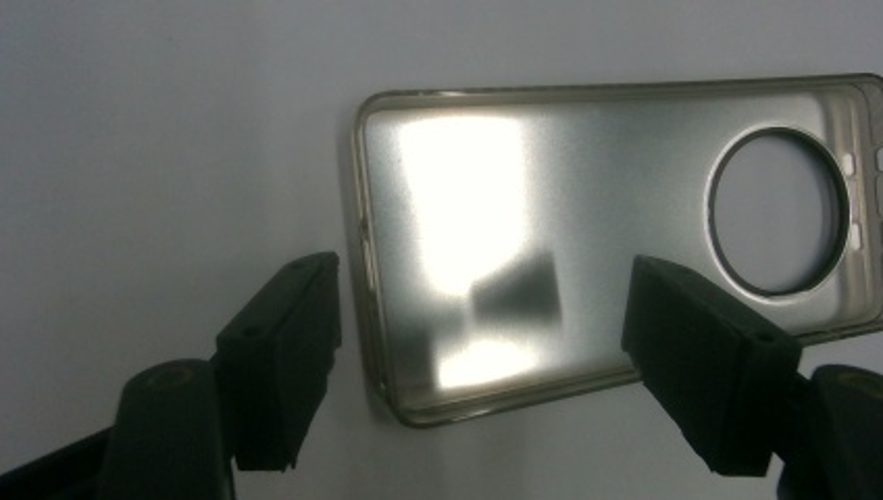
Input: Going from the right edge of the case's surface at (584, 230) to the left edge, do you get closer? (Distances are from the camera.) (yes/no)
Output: Yes.
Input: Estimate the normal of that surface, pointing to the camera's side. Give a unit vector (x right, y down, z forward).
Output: [0.25, 0.03, -0.97]
